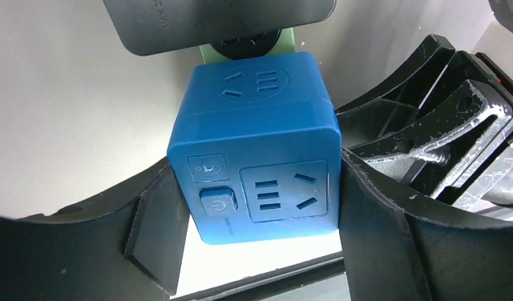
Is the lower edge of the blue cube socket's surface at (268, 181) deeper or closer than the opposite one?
deeper
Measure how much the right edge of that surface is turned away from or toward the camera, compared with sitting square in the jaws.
away by 3°
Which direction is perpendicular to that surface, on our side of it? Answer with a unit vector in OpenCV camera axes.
(0.02, 0.63, -0.77)
